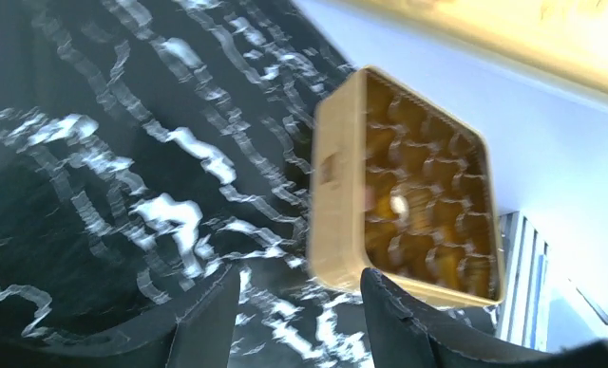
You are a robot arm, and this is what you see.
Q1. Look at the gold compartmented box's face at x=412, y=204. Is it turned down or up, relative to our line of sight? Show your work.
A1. Normal (right, down, forward): [0.50, -0.31, -0.81]
Result: up

